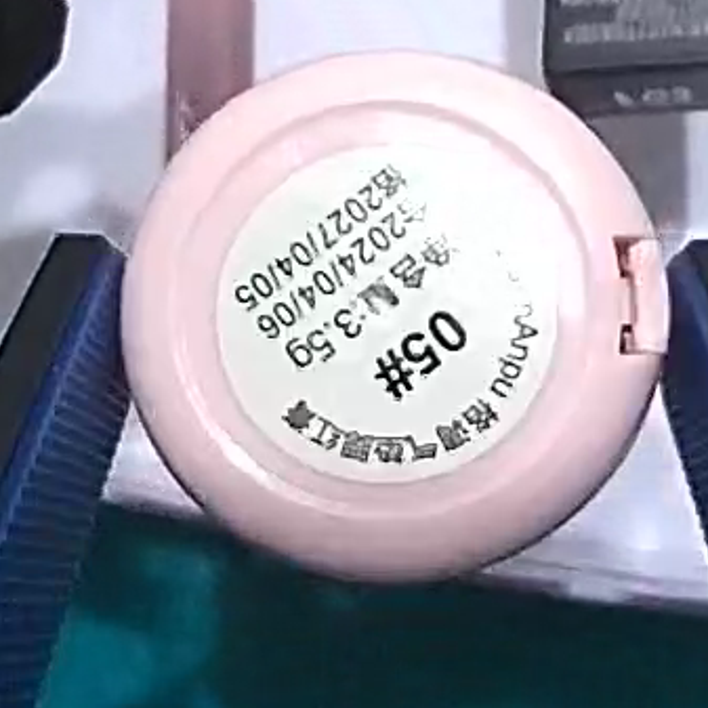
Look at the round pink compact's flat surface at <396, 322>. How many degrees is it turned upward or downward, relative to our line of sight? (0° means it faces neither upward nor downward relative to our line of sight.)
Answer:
Upward by 4 degrees.
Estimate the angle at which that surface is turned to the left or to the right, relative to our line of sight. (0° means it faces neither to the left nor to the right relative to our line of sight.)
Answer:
To the left by 6 degrees.
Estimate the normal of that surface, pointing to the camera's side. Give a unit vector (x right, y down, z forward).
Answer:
[-0.14, -0.04, -0.99]
